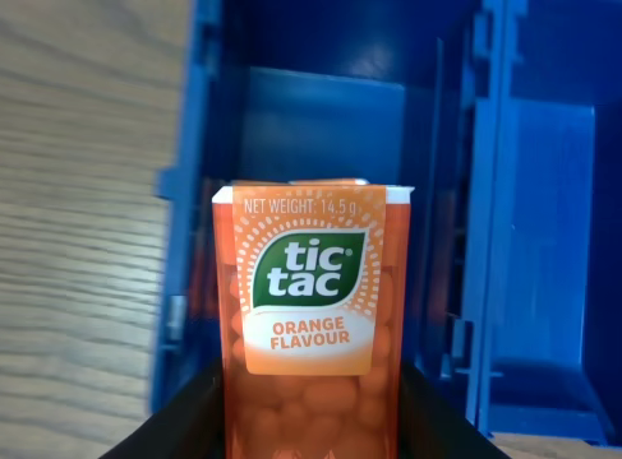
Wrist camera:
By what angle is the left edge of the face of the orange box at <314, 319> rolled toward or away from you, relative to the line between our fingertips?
3 degrees toward.

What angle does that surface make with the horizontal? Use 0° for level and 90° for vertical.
7 degrees.

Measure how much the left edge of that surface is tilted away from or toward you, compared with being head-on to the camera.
1 degree toward.

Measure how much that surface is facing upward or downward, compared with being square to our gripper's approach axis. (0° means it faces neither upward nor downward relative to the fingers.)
24 degrees up.

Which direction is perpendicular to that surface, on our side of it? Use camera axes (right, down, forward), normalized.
(0.01, 0.05, -1.00)

